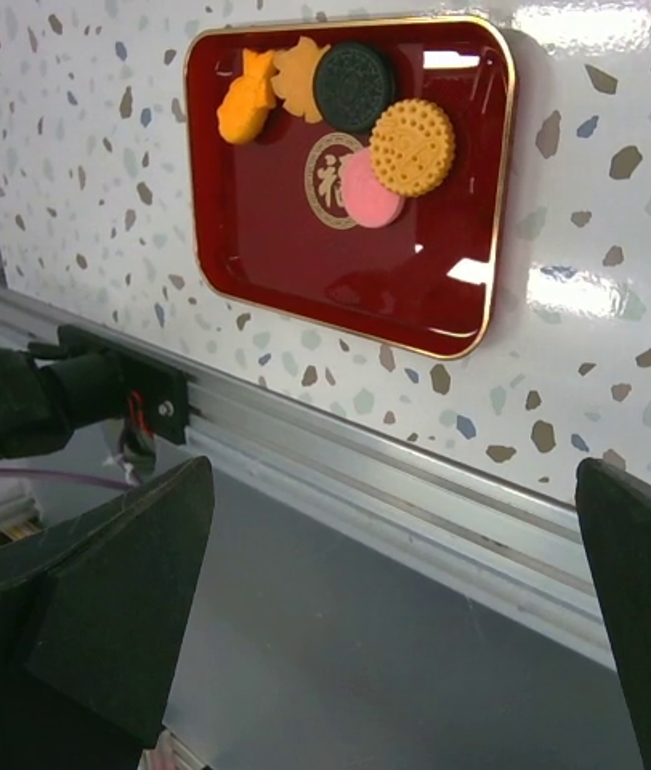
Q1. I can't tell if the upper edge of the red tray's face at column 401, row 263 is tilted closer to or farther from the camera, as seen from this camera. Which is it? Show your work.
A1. Normal (right, down, forward): (-0.67, 0.29, -0.68)
Result: Closer.

